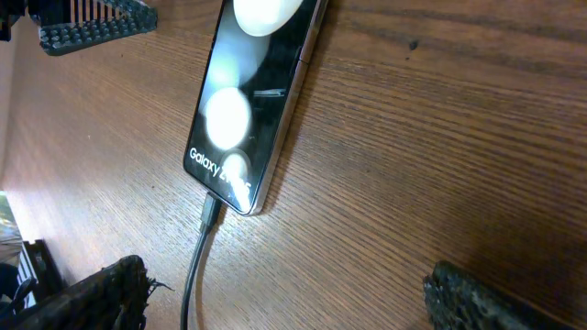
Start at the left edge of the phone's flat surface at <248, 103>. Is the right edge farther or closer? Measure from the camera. Closer.
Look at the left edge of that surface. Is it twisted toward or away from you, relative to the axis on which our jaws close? Away.
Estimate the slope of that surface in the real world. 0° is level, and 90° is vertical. 0°.
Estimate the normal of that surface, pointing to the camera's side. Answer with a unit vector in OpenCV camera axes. [-0.61, -0.04, -0.79]
